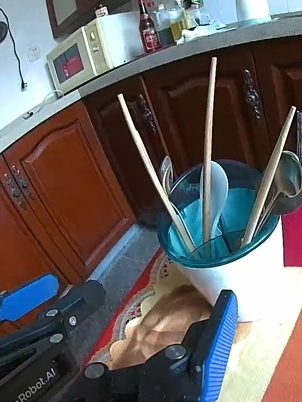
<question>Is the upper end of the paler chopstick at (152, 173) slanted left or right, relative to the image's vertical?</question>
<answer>Left.</answer>
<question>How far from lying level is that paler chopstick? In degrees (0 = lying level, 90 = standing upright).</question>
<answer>70 deg.</answer>
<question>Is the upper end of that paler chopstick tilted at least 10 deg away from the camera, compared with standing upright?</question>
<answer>Yes.</answer>
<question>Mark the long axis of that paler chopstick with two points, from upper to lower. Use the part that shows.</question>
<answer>(118, 94) and (193, 251)</answer>
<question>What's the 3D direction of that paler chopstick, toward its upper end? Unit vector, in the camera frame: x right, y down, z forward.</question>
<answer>[-0.47, -0.88, -0.10]</answer>
